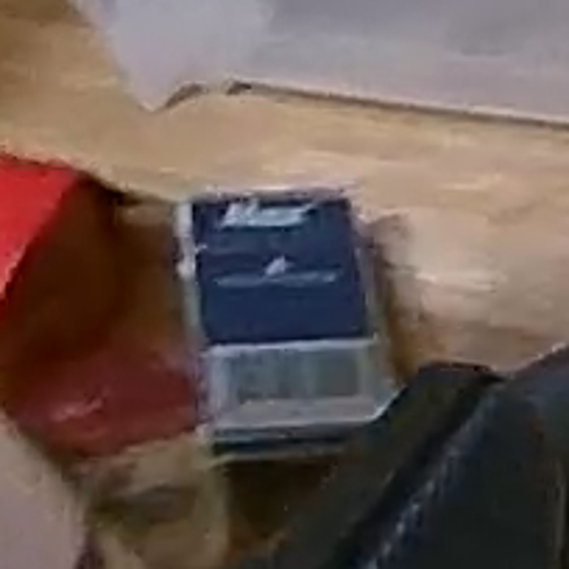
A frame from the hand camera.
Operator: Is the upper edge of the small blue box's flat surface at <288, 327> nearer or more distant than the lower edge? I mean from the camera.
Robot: More distant.
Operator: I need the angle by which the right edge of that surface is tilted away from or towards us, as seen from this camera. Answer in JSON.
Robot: {"direction": "none", "degrees": 0}
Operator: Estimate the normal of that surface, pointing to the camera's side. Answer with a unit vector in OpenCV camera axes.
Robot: [0.00, -0.70, -0.71]
